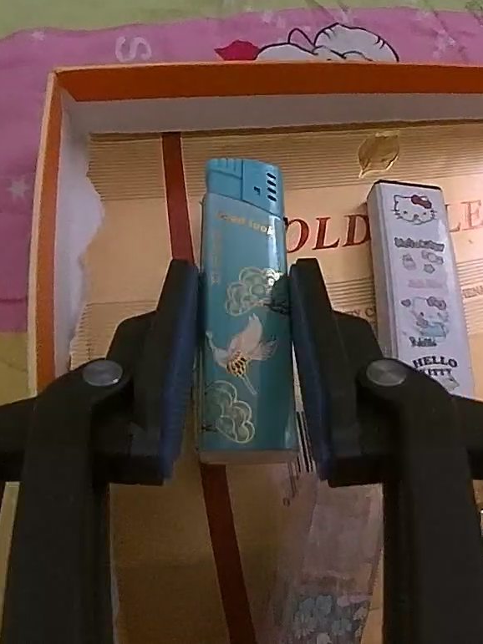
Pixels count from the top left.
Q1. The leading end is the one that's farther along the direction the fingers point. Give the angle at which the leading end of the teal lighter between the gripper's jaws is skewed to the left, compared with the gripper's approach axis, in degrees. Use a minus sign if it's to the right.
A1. 3

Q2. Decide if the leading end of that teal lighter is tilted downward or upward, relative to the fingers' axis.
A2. Upward

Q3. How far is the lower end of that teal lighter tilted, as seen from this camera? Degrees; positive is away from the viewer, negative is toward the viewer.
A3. -22

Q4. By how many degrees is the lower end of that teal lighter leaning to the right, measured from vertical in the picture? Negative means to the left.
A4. 3

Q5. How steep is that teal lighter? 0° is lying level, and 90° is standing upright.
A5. 1°

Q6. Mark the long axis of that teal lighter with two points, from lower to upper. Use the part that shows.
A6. 253,462 and 237,158

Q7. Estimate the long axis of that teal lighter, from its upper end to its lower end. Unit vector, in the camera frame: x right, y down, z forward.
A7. x=0.04, y=0.95, z=-0.32

